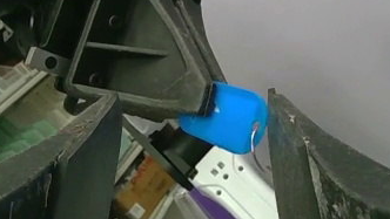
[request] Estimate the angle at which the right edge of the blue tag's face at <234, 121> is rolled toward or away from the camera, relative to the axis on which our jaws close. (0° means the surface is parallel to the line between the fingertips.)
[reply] 42 deg toward
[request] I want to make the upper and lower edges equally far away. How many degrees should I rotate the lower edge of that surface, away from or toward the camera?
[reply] Turn it 16 deg away from the camera
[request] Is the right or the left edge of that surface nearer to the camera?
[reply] Right
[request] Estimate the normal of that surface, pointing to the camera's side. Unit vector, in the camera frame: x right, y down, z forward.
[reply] x=-0.70, y=-0.23, z=-0.68
